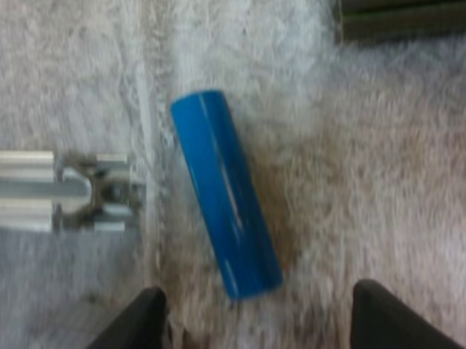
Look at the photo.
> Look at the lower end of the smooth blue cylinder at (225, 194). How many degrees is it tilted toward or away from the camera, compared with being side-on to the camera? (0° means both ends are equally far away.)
4 deg toward the camera
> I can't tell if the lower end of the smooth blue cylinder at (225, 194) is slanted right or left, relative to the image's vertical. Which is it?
Right
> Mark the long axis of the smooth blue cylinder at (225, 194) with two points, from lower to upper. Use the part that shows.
(258, 294) and (192, 94)
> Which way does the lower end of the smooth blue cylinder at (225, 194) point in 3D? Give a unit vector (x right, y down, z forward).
[0.31, 0.94, -0.10]
